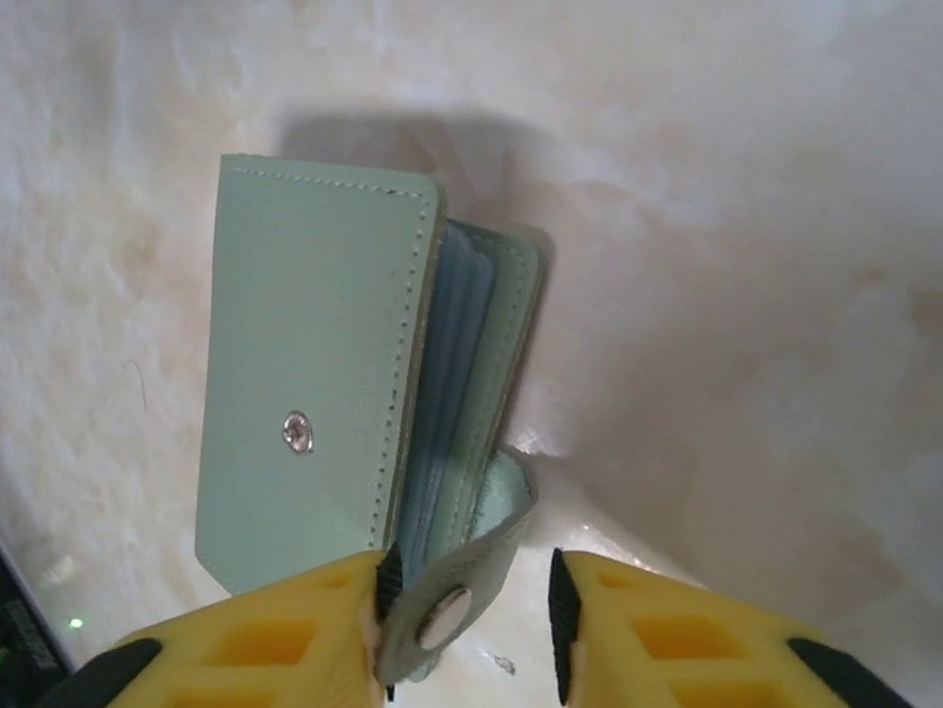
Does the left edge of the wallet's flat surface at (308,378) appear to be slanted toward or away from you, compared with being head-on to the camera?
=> away from me
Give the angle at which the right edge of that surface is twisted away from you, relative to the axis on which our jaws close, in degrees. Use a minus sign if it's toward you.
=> -37
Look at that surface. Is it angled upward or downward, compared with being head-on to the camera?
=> downward
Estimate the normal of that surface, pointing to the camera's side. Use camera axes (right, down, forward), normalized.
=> (-0.60, 0.08, -0.79)
